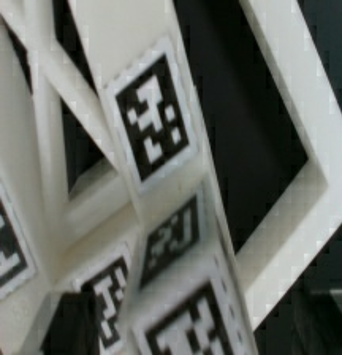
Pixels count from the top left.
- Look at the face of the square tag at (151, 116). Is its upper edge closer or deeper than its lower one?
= Closer
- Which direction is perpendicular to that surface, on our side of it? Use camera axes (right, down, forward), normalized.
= x=-0.04, y=0.37, z=-0.93
